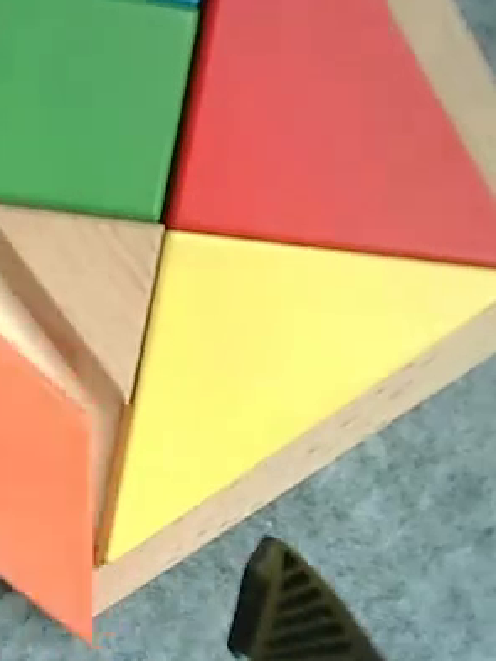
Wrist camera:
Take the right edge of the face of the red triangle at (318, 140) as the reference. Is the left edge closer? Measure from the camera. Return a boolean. True
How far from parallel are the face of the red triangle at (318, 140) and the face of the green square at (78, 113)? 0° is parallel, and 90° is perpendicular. 0°.
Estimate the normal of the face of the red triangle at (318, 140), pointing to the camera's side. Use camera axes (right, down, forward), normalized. (0.33, 0.22, -0.92)
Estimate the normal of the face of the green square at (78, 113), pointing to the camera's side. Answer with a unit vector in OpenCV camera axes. (0.33, 0.22, -0.92)
